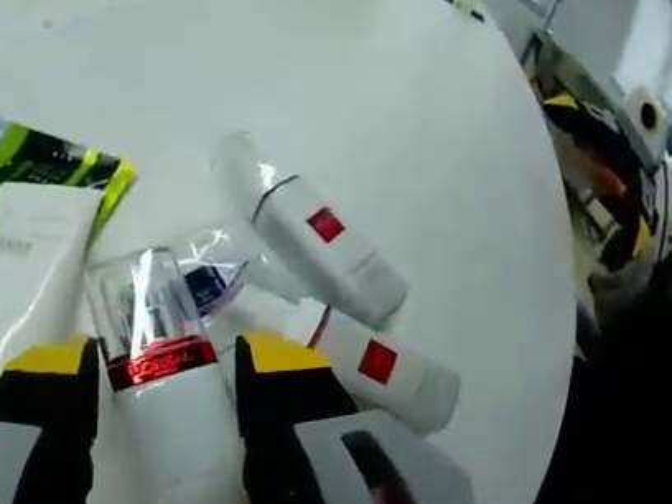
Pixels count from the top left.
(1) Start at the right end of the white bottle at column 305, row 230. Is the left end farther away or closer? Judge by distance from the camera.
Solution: Farther away.
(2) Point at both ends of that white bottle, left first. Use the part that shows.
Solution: column 215, row 147 and column 389, row 317
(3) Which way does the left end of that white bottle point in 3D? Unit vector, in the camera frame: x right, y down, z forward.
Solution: x=-0.71, y=-0.68, z=0.17
